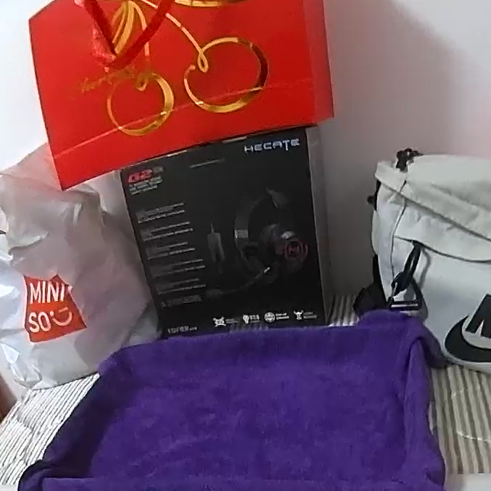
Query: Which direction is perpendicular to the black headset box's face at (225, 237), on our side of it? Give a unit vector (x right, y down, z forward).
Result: [-0.25, 0.31, -0.92]
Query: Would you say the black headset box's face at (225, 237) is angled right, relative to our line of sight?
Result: Nope
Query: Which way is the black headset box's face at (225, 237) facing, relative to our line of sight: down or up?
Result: Down
